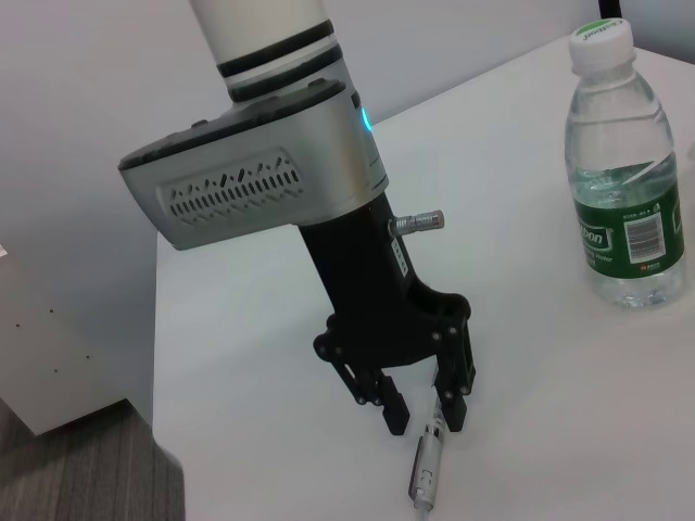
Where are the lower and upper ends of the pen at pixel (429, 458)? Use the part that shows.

(416, 519) and (441, 399)

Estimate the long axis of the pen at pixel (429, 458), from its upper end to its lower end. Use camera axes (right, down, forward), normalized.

x=-0.27, y=0.62, z=-0.74

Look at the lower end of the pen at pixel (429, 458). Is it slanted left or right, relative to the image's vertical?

left

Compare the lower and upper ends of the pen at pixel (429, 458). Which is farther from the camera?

upper

